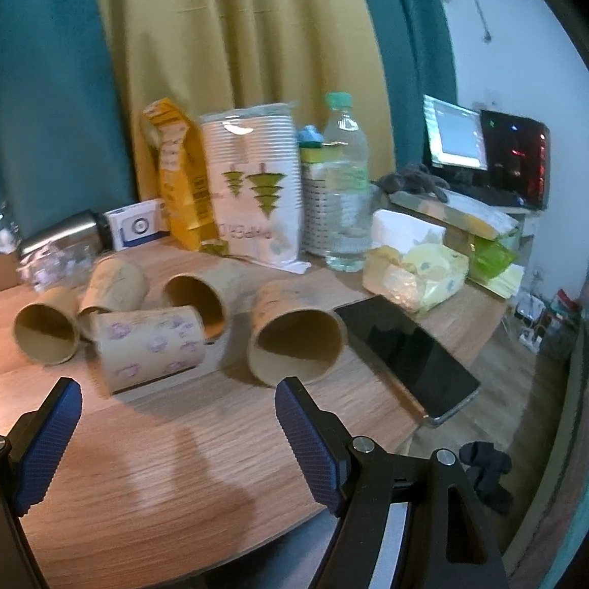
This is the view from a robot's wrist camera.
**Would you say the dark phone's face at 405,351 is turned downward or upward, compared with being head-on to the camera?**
up

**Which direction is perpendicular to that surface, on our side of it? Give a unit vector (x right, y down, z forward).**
x=0.00, y=-0.86, z=-0.52

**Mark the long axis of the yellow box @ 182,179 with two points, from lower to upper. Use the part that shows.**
199,260 and 162,98

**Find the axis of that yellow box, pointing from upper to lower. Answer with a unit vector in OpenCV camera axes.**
x=0.12, y=0.95, z=0.28

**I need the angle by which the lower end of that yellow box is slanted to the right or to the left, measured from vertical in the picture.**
right by 13°

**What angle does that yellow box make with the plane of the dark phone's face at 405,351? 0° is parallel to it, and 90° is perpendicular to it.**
74°

